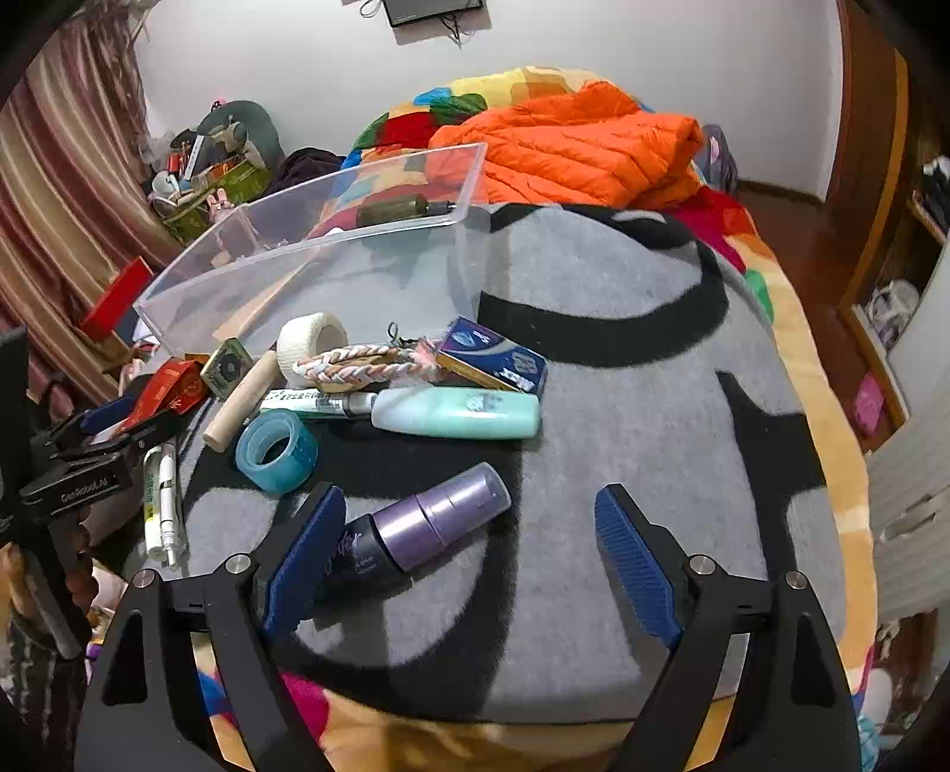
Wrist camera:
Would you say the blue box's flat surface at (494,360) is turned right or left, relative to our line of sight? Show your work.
Normal (right, down, forward): (0.28, -0.55, -0.79)
Result: right

